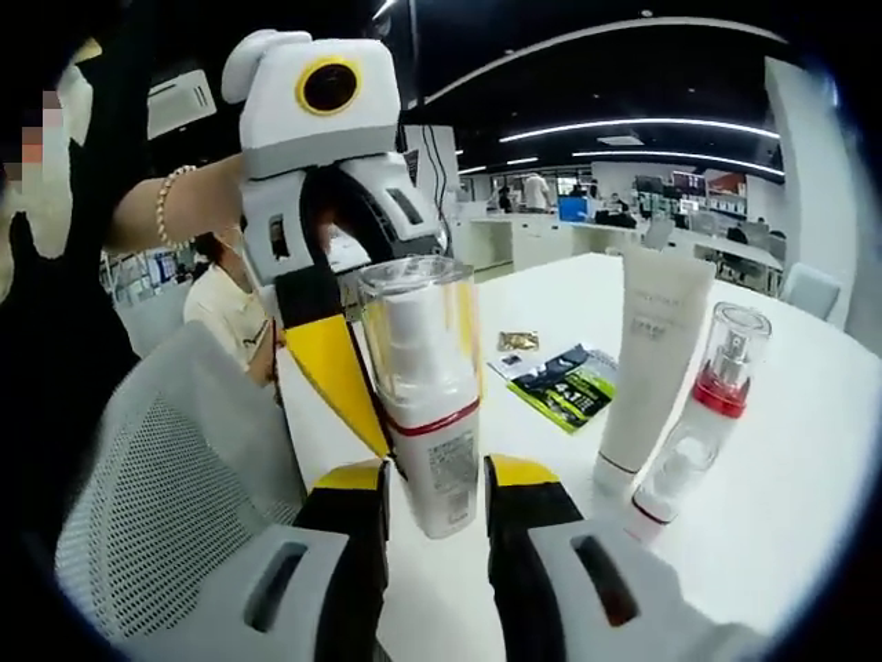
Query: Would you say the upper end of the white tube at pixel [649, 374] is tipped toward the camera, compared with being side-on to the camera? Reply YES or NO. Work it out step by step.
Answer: Ends: upper [662, 249]; lower [610, 493]
Axis, lower to upper (right, down, forward): (-0.10, -0.94, -0.33)
Result: YES
